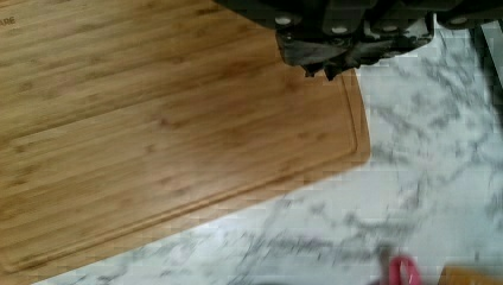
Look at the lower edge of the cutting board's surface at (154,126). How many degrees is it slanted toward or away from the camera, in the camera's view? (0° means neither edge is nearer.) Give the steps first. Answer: Normal (right, down, forward): (0.13, -0.10, -0.99)
Result: toward by 8 degrees
